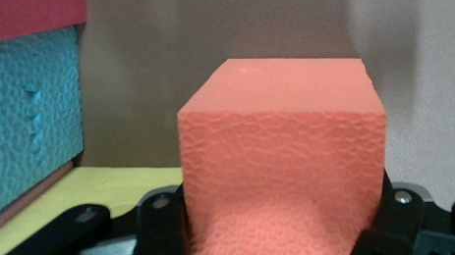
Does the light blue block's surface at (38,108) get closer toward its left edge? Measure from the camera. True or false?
True

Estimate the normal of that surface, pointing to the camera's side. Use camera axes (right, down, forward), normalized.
[0.98, 0.04, -0.22]

